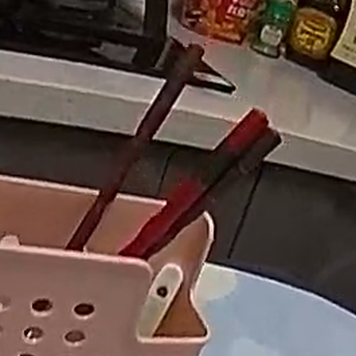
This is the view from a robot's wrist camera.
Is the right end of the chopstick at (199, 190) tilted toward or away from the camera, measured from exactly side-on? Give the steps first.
Ends: right (271, 121); left (127, 260)
Axis, left to right (right, down, forward): x=0.70, y=-0.69, z=-0.19
Result: toward the camera

